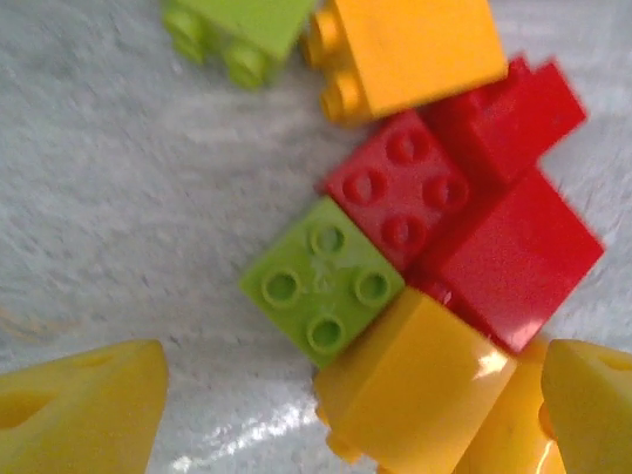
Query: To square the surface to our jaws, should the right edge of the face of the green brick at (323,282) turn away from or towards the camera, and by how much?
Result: Turn it towards the camera by 10 degrees
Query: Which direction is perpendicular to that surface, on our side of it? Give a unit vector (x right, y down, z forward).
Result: (0.09, 0.06, -0.99)
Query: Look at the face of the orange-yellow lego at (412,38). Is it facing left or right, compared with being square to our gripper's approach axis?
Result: Right
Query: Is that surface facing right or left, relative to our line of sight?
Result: Right
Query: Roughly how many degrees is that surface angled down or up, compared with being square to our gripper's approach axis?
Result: Up by 26 degrees
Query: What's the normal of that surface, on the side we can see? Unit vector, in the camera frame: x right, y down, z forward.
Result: (0.16, 0.09, -0.98)
